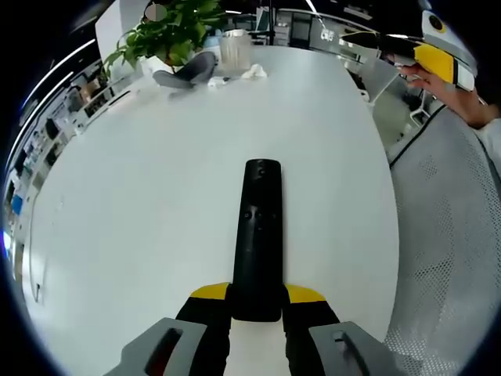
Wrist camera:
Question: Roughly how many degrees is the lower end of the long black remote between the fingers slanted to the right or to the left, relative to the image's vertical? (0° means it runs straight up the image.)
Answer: to the left by 2°

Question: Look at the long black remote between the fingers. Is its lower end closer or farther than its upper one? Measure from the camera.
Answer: closer

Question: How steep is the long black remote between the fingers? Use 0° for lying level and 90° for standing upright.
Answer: 3°

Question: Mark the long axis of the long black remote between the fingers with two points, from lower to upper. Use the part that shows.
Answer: <255, 321> and <262, 159>

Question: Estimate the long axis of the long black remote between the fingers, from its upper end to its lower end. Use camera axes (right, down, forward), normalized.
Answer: x=-0.07, y=0.86, z=-0.51

